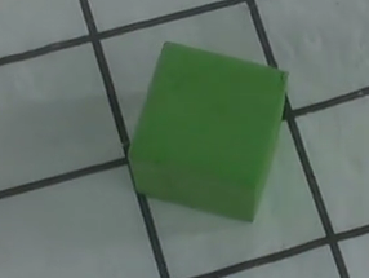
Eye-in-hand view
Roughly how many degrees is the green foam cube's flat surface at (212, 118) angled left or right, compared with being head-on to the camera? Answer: 0°
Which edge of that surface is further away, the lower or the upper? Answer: upper
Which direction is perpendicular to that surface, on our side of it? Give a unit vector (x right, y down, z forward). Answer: [-0.02, -0.33, -0.94]
